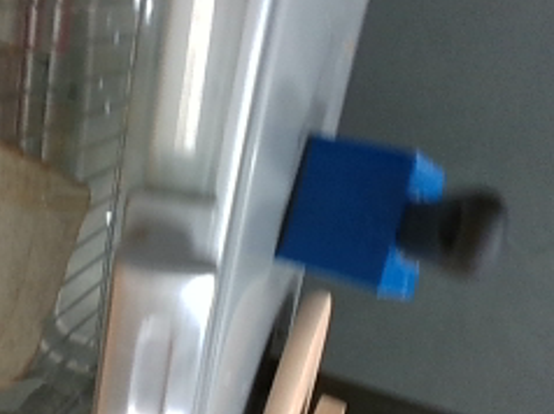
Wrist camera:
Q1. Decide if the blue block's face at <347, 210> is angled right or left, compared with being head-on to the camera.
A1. Left

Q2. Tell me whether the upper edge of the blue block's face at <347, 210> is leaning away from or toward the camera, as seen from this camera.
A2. Away from the camera

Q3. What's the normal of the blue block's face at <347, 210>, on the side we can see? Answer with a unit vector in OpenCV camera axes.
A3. (-0.36, -0.15, -0.92)

